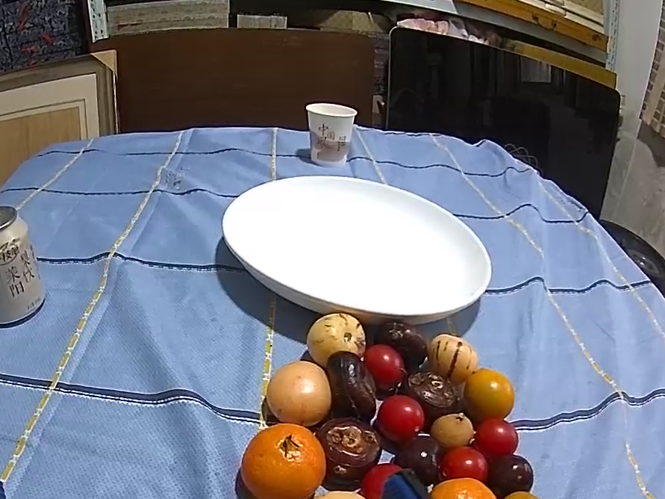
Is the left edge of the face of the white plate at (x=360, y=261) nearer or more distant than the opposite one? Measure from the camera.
Nearer.
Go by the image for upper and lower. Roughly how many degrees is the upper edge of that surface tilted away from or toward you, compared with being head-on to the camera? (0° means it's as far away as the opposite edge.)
Away from me by 58 degrees.
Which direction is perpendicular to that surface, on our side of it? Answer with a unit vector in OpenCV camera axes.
[0.13, -0.85, -0.51]
